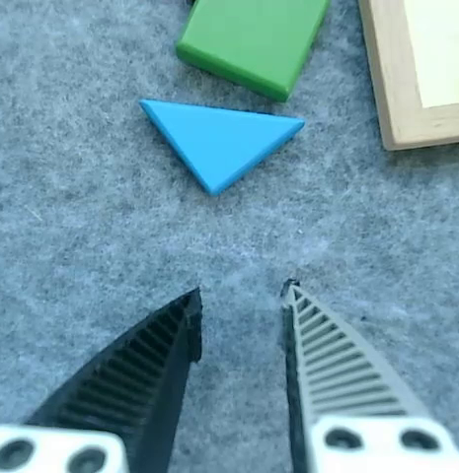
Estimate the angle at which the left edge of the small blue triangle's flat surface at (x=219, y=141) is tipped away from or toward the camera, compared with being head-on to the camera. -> toward the camera by 1°
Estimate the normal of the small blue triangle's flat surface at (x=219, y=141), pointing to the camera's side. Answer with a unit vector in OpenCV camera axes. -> x=0.03, y=-0.06, z=-1.00
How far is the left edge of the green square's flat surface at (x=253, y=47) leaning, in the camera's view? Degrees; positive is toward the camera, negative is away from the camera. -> 4
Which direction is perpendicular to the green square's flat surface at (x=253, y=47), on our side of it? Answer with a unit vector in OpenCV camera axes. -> x=0.01, y=-0.04, z=-1.00
